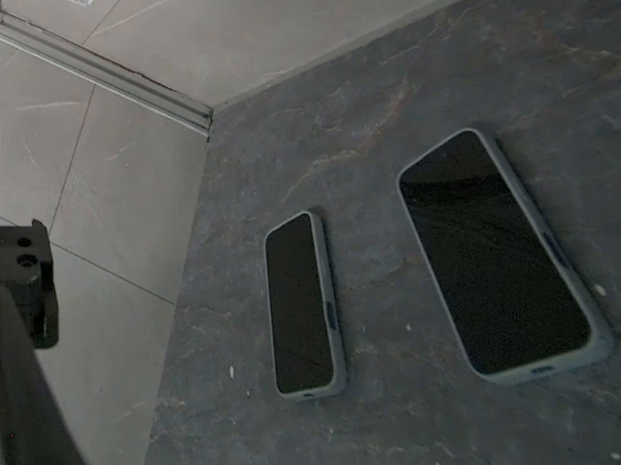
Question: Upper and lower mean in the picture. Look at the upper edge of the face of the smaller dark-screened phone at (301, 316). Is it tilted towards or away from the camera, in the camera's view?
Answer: away

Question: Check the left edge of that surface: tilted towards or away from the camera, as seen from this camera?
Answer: away

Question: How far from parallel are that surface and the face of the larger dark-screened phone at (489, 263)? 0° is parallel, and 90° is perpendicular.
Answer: 1°

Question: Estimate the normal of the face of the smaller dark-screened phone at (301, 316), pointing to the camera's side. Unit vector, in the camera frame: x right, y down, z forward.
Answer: x=-0.77, y=-0.31, z=-0.56

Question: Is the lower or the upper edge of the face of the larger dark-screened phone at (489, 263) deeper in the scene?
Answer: upper

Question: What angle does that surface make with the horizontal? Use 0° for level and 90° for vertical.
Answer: 1°

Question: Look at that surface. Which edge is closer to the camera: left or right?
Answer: right

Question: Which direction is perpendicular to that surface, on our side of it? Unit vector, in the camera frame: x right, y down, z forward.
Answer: x=-0.76, y=-0.30, z=-0.57

